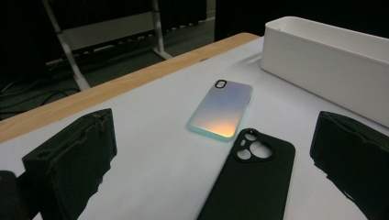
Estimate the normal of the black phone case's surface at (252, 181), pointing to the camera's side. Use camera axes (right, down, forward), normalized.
[0.00, -0.75, -0.66]
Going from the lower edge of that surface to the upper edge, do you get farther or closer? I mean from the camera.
Farther.
